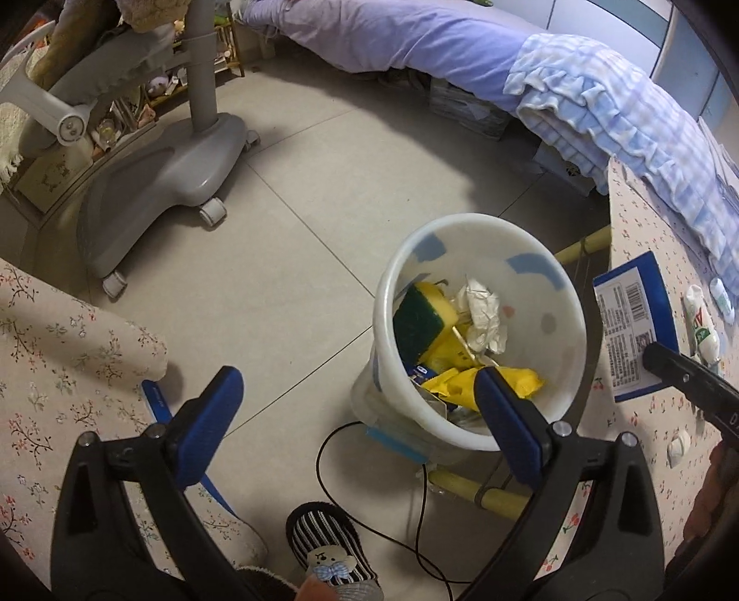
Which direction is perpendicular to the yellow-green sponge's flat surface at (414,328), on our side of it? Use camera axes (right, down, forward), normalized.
[-0.85, 0.16, -0.50]
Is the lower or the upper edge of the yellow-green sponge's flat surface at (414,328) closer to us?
upper
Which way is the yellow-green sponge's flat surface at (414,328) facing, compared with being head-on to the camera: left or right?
left
